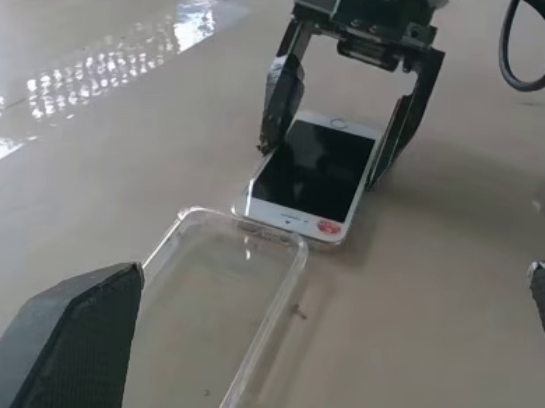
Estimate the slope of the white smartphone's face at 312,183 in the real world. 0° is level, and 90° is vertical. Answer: 3 deg.
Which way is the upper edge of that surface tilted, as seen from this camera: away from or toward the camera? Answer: Away.
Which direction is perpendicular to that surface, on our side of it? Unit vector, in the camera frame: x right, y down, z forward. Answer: [0.06, -0.77, -0.63]
